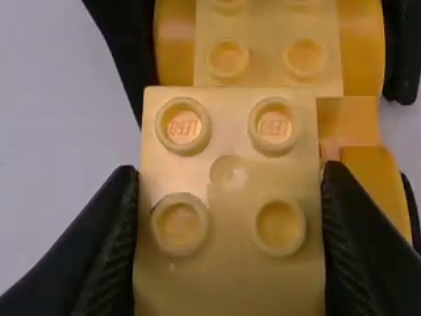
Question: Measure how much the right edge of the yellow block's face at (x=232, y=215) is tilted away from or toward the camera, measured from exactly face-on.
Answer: 1° toward

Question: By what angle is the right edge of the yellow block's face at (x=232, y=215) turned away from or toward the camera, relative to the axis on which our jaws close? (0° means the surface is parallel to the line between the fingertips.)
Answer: 1° toward

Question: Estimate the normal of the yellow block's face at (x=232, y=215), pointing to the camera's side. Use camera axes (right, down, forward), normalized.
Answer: x=-0.06, y=-0.19, z=-0.98

